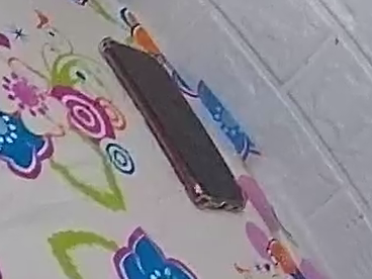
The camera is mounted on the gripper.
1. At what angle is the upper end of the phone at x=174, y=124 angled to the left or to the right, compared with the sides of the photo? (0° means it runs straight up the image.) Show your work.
Ends: upper x=113, y=33; lower x=229, y=218
Result: To the left by 32°
